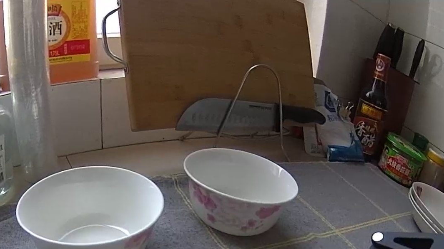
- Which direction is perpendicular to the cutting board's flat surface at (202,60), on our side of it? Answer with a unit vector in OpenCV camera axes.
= [0.63, -0.01, -0.78]
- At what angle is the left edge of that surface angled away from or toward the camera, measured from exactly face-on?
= 37 degrees toward.
